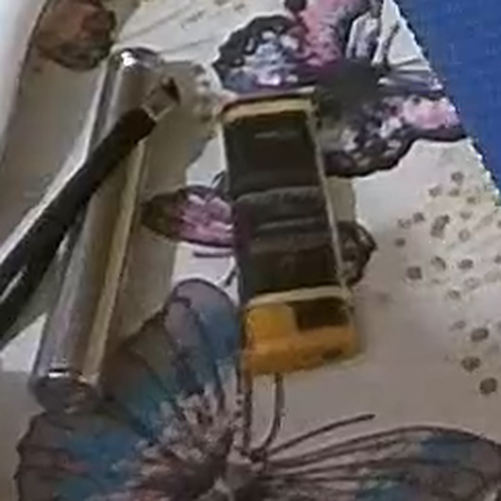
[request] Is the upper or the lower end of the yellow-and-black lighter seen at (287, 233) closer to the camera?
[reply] lower
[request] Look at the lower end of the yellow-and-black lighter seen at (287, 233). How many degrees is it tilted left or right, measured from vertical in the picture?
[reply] 10° right
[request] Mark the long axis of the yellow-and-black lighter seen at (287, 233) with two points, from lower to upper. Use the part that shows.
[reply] (309, 371) and (261, 95)
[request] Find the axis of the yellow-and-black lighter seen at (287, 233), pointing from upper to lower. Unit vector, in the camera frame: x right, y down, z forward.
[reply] (0.14, 0.79, -0.60)
